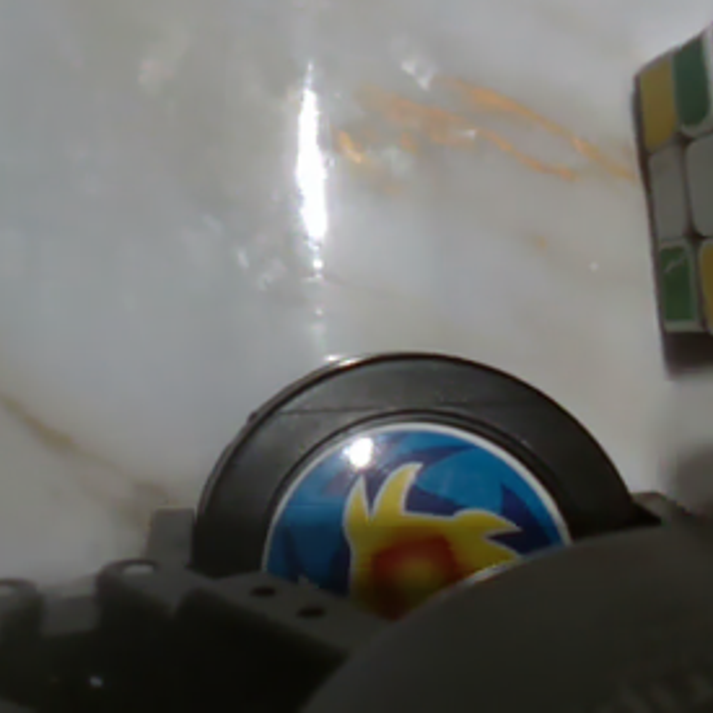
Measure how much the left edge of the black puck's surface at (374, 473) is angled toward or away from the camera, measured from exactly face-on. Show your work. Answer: Normal (right, down, forward): x=0.04, y=-0.17, z=-0.99
Result: toward by 3 degrees
